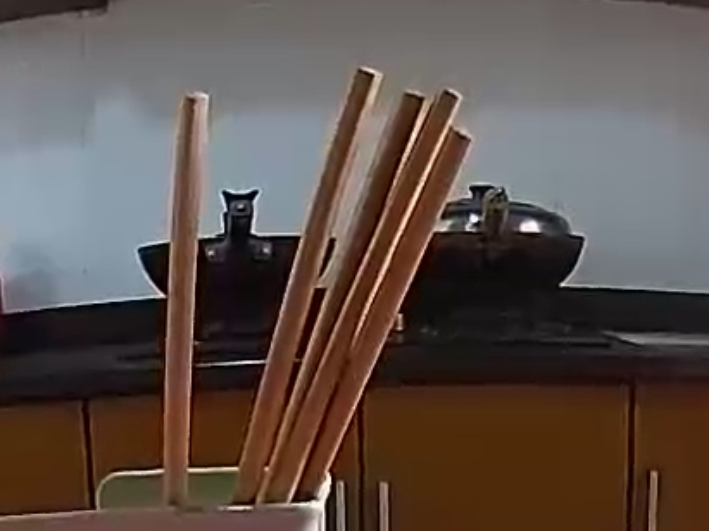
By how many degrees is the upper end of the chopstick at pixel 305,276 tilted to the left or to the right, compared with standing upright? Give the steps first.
Ends: upper 367,67; lower 249,489
Axis, lower to upper (right, down, forward): [0.27, -0.94, -0.20]
Up: [-0.01, -1.00, 0.04]
Result: to the right by 16 degrees
